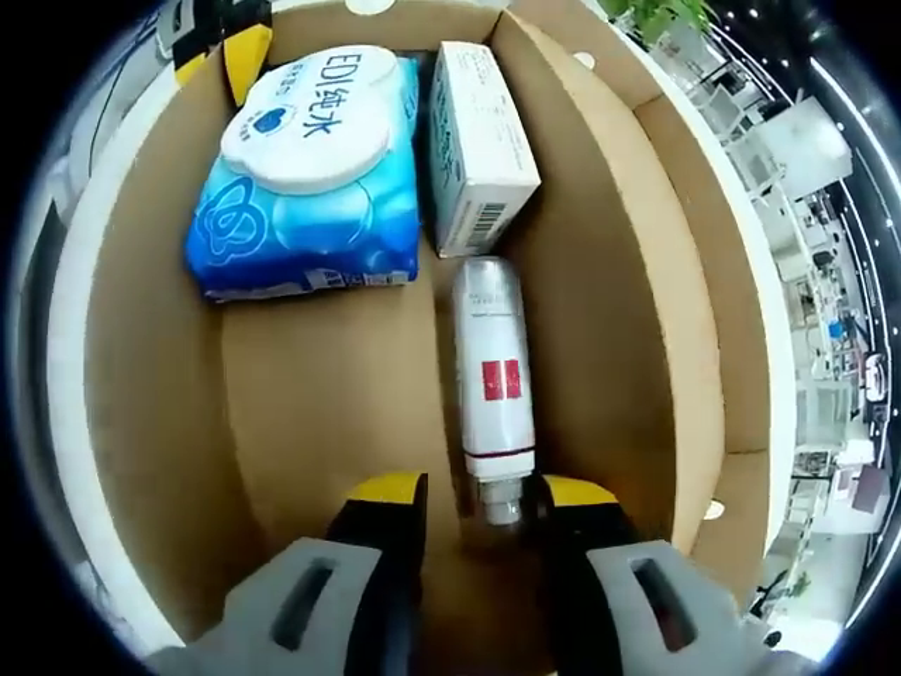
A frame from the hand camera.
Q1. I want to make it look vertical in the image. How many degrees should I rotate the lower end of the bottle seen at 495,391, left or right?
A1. turn it 3° left

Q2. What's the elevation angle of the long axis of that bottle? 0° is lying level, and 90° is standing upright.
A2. 3°

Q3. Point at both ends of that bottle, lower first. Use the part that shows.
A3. 501,525 and 486,256

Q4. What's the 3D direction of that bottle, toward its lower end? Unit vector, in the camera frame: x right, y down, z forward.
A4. [0.05, 0.99, -0.11]

